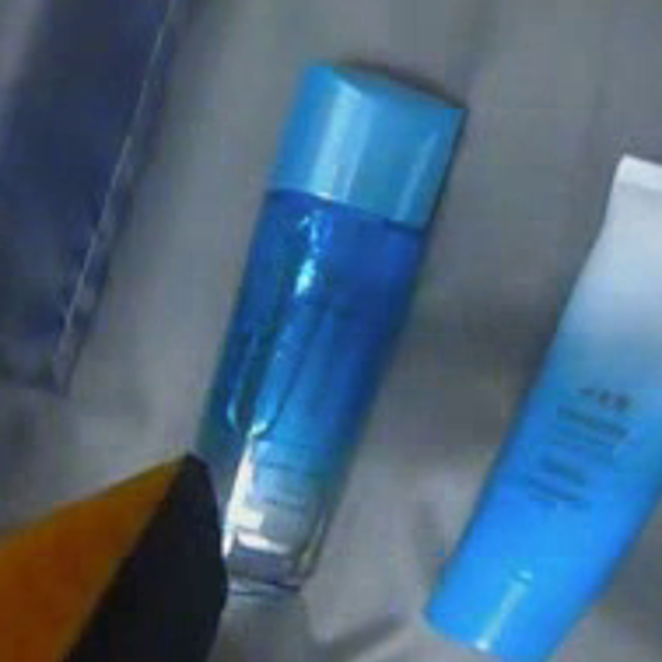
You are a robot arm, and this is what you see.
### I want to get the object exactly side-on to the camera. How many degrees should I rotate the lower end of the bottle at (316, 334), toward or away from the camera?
turn it toward the camera by 7°

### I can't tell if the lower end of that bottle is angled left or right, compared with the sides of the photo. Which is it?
left

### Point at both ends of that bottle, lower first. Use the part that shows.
(235, 588) and (399, 79)

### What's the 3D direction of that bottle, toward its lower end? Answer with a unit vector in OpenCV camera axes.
(-0.27, 0.96, 0.11)

